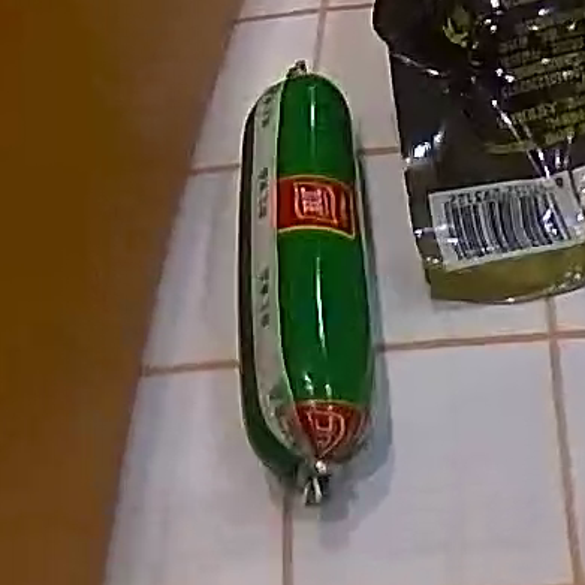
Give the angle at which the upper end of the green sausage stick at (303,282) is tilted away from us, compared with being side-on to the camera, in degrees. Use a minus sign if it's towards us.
34
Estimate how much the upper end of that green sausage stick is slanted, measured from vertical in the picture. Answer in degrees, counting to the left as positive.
1
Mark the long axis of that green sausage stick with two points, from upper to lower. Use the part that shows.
(304,63) and (314,502)
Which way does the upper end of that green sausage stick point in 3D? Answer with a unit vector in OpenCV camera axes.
(-0.03, -0.85, 0.53)
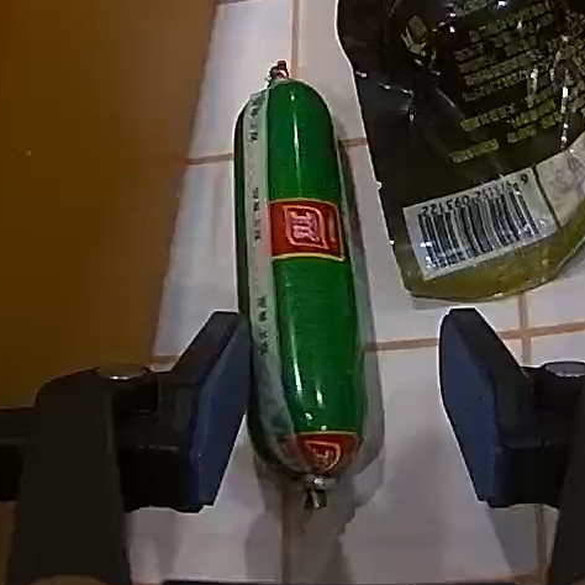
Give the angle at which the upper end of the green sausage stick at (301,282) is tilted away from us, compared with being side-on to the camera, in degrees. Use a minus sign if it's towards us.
28
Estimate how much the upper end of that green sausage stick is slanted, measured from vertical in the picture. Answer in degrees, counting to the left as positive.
6
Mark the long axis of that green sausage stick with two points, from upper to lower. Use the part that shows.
(278,63) and (326,500)
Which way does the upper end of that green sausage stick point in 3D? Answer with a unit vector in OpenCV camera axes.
(-0.09, -0.90, 0.43)
